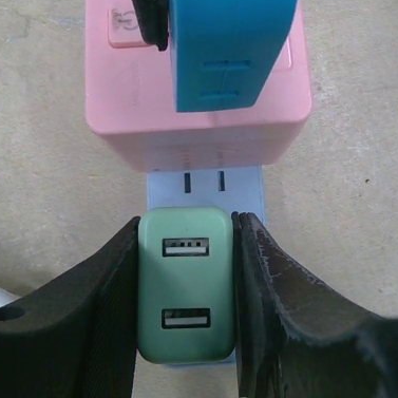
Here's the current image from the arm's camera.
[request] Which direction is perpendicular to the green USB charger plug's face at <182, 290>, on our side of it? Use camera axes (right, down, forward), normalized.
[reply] x=-0.02, y=-0.14, z=-0.99
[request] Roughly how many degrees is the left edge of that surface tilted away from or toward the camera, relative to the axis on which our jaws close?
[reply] 1° toward
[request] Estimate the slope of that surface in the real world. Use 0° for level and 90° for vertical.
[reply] 1°
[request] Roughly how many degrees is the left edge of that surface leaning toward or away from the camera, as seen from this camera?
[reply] 3° away
